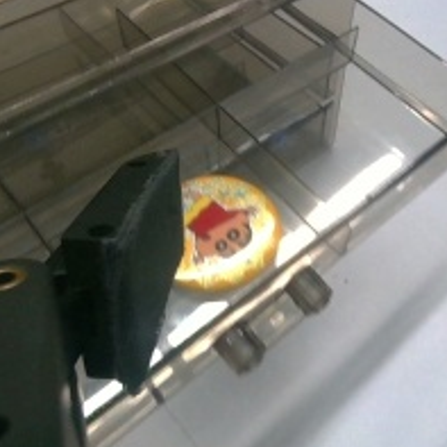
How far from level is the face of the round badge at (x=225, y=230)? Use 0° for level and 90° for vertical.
1°
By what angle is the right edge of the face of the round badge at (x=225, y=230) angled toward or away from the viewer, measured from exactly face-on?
toward by 3°
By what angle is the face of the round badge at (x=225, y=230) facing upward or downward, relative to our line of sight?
up by 33°
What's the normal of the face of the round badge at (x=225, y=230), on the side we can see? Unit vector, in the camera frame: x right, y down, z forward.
(-0.05, -0.55, -0.83)
